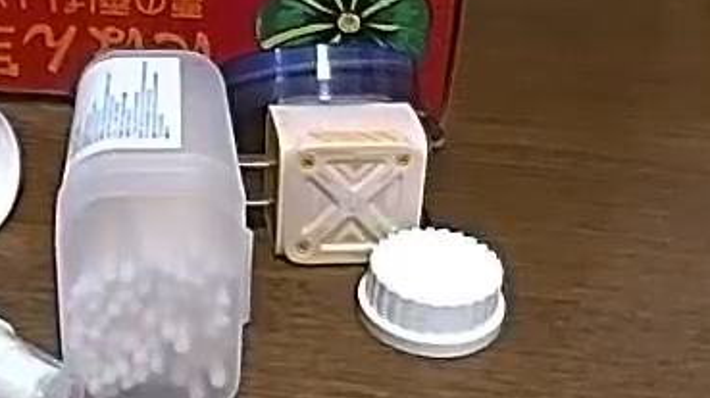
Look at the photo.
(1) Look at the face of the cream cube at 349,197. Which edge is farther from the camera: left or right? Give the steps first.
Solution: Normal (right, down, forward): x=0.17, y=0.47, z=-0.86
Result: The right edge
